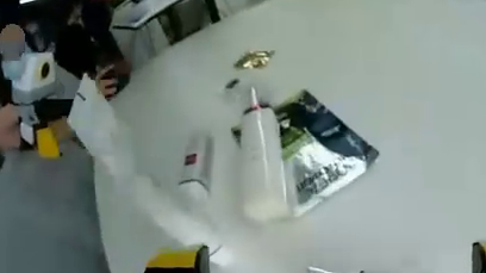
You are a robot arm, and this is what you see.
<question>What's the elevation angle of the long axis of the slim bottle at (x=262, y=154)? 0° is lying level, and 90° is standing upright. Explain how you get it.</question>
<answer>Ends: upper (x=256, y=87); lower (x=270, y=220)
Axis, lower to upper (right, down, forward): [-0.02, -0.76, 0.65]
Up: [-0.33, -0.67, -0.66]
Result: 5 degrees</answer>
